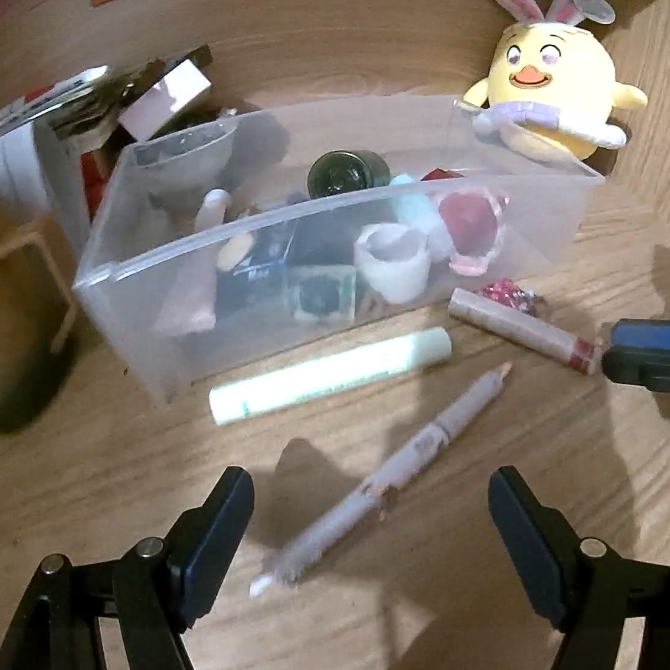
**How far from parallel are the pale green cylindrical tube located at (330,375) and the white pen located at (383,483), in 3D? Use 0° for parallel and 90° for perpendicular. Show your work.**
Ends: right (450,340); left (210,411)
Axis, left to right (right, down, forward): (0.95, -0.26, 0.15)
Other ends: right (510,363); left (248,592)
Other axis, left to right: (0.78, -0.53, 0.34)
Result: 22 degrees.

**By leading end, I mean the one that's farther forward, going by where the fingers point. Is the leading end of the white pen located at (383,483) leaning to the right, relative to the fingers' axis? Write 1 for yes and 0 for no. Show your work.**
Ends: right (510,363); left (248,592)
Axis, left to right (right, down, forward): (0.78, -0.53, 0.34)
Fingers: (0.08, -0.16, 0.98)
Result: 1

